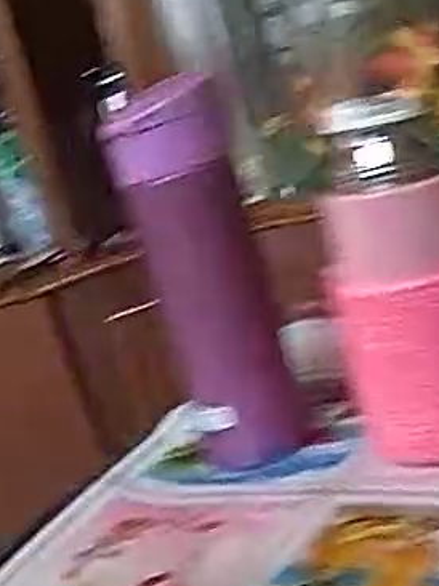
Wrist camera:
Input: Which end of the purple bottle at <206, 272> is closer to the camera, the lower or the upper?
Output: Upper
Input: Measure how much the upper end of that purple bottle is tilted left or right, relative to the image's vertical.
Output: 18° left
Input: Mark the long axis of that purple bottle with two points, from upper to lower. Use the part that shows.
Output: <145, 84> and <270, 462>
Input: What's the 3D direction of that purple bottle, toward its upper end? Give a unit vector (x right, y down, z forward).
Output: [-0.31, -0.93, -0.21]
